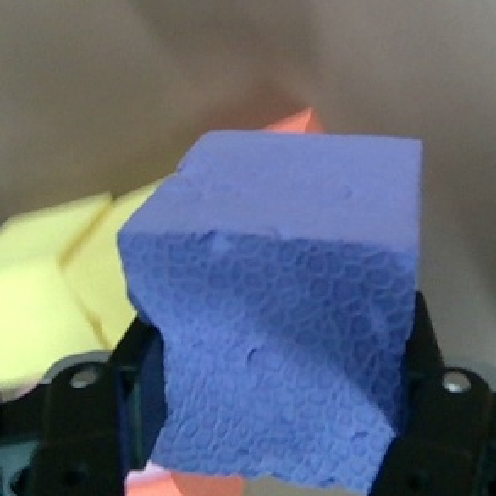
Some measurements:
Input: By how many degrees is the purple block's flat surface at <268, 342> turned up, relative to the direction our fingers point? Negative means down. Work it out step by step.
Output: Normal (right, down, forward): [-0.23, 0.50, -0.83]
Fingers: [0.12, -0.31, 0.94]
Result: -12
